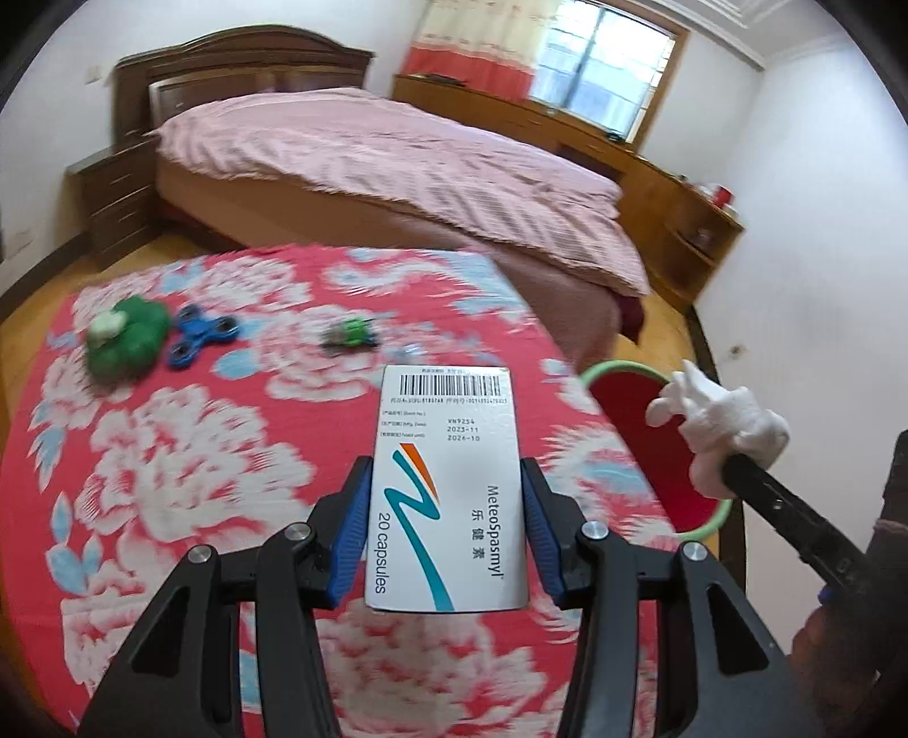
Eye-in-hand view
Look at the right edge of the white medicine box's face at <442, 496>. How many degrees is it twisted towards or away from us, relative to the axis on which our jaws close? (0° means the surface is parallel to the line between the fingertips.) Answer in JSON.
{"direction": "away", "degrees": 2}
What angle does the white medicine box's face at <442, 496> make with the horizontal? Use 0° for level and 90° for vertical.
14 degrees.
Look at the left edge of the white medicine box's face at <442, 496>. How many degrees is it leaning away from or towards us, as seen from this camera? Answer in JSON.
{"direction": "towards", "degrees": 1}
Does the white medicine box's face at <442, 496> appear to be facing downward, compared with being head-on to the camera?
No.
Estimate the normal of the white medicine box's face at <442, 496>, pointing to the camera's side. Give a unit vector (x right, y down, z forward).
x=0.05, y=-0.60, z=-0.80
